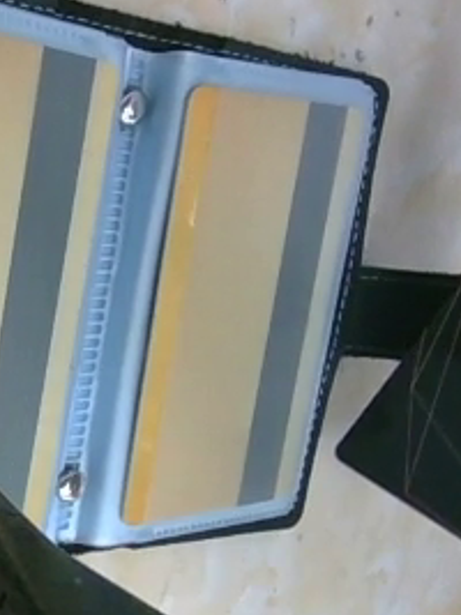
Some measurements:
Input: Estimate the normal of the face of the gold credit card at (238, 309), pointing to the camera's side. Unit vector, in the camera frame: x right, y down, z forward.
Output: x=0.78, y=0.19, z=-0.60
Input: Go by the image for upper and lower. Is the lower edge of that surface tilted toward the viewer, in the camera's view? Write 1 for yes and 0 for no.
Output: 0
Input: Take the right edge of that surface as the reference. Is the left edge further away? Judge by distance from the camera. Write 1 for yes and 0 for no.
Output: 0
